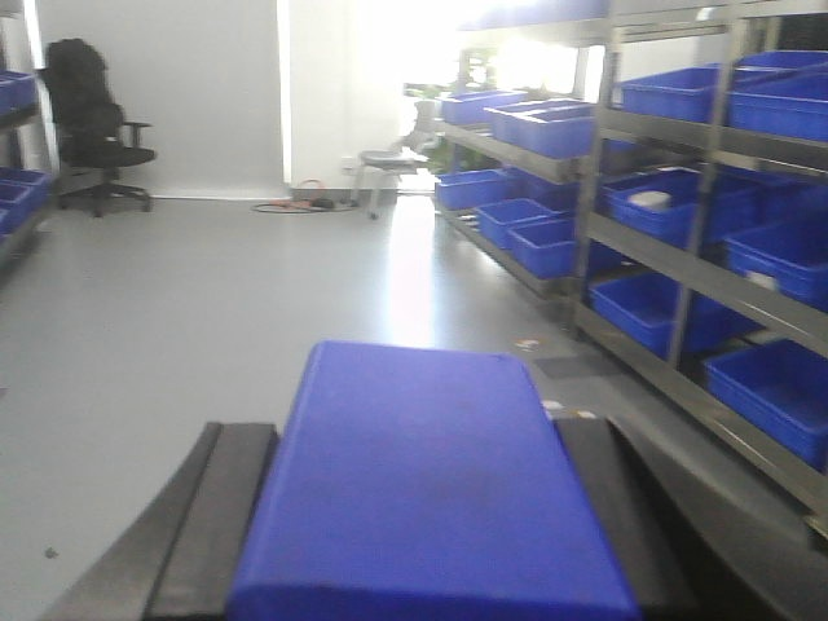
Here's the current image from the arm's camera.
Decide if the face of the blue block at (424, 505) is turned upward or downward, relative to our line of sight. Upward.
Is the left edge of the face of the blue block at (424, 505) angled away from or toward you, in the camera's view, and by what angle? 6 degrees toward me.
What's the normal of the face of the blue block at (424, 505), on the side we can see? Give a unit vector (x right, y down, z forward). [0.06, -0.90, -0.42]
